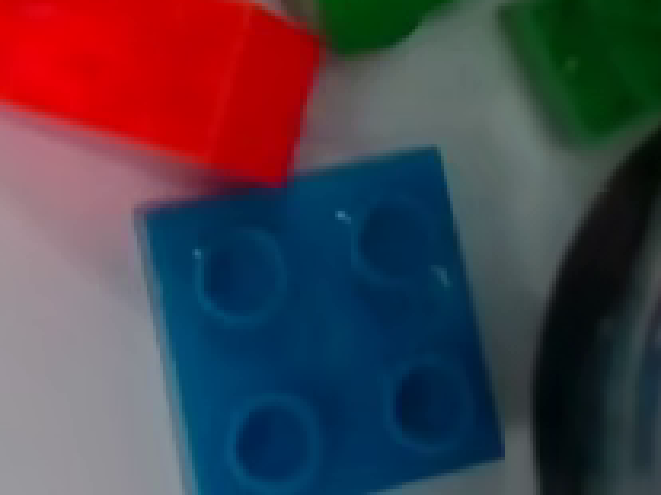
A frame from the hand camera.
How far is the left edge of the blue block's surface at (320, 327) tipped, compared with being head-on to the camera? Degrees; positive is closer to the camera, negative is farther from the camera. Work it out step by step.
Normal (right, down, forward): (0.24, 0.04, -0.97)
Result: 13
